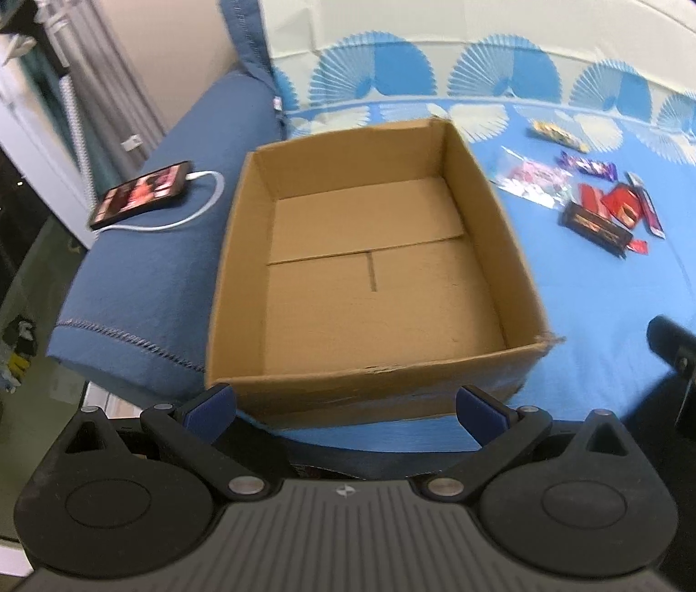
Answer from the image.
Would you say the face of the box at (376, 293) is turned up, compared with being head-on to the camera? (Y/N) Y
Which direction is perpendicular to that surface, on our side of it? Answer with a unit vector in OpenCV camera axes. x=-0.15, y=-0.53, z=-0.83
